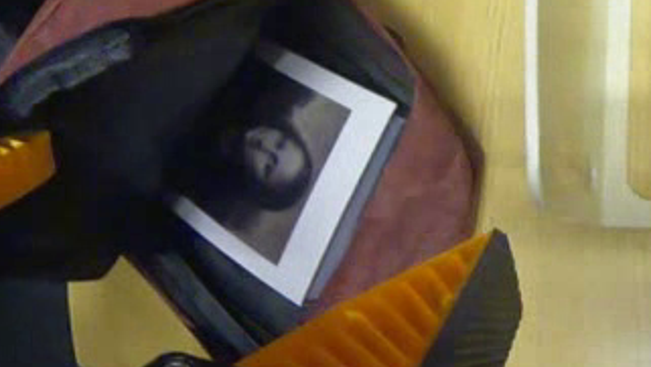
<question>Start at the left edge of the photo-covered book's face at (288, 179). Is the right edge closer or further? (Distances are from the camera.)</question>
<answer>Closer.</answer>
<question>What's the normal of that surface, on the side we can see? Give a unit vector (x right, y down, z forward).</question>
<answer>[-0.56, -0.07, -0.83]</answer>
